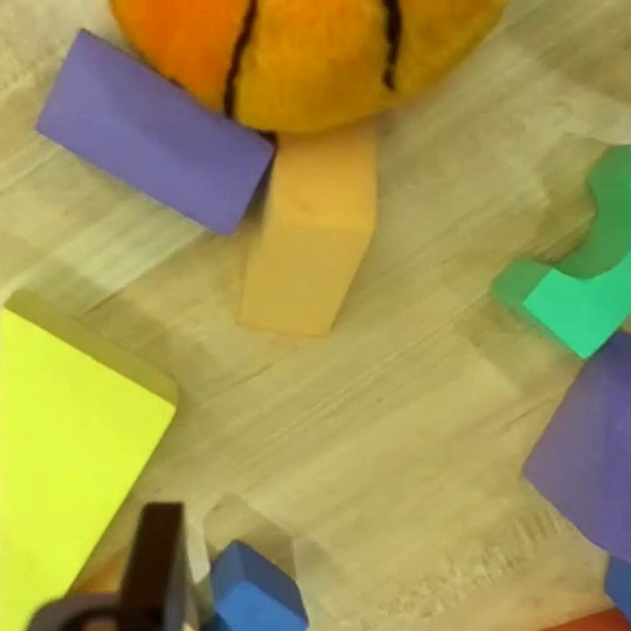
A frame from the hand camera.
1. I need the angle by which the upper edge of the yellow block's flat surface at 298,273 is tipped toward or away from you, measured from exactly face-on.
53° toward me
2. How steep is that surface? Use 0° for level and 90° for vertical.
45°
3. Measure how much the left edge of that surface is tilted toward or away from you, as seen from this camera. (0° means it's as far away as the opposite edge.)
8° away from me
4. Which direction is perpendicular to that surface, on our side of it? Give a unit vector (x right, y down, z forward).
[-0.07, 0.82, -0.56]
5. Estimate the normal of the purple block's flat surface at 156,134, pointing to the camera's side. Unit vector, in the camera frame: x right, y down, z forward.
[0.06, 0.30, -0.95]
